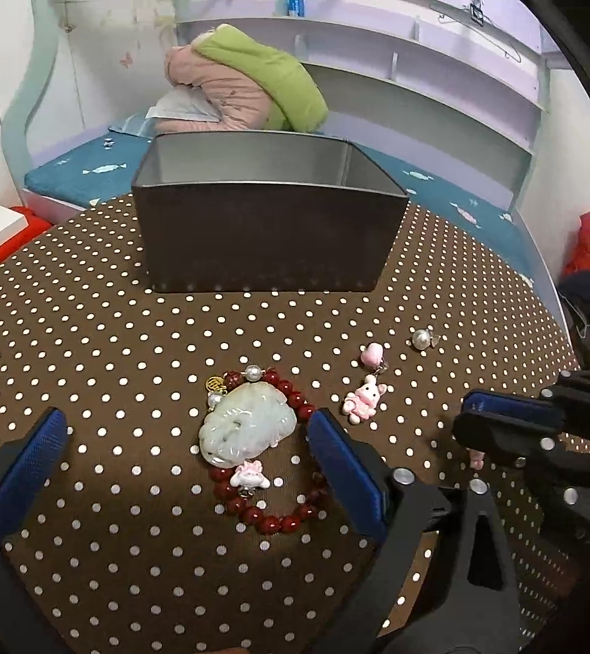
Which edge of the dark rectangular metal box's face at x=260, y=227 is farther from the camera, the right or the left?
The right edge.

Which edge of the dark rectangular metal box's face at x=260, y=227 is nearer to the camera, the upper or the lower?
The upper edge.

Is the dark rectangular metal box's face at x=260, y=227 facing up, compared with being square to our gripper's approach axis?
No.

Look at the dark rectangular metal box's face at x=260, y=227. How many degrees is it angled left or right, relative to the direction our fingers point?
3 deg left.

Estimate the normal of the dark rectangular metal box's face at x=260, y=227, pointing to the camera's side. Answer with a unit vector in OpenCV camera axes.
[0.18, 0.78, -0.60]

